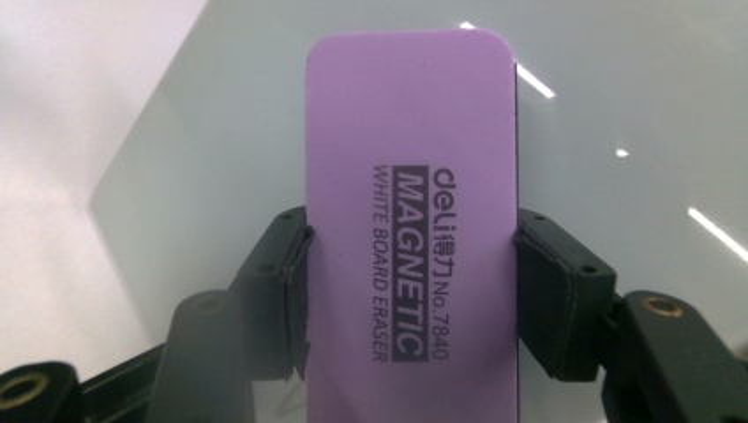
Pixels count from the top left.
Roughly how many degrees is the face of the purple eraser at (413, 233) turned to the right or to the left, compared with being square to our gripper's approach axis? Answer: left by 7°
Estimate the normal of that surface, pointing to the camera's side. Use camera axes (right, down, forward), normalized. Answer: (-0.10, -0.01, -0.99)
